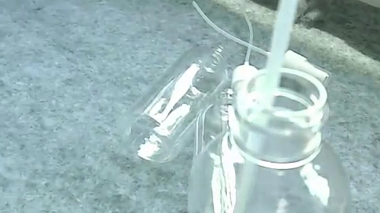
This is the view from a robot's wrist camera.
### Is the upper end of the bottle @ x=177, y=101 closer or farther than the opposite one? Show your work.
Ends: upper x=218, y=44; lower x=135, y=158
Axis, lower to upper (right, down, forward): (0.41, -0.60, 0.69)
Result: Farther

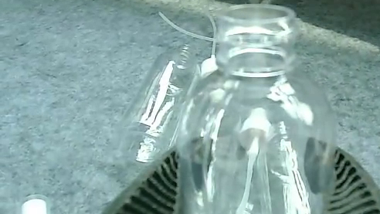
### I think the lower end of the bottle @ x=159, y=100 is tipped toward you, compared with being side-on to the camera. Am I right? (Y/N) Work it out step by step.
Ends: lower x=132, y=160; upper x=184, y=44
Axis, upper to lower (right, down, forward): (-0.23, 0.69, -0.69)
Result: Y

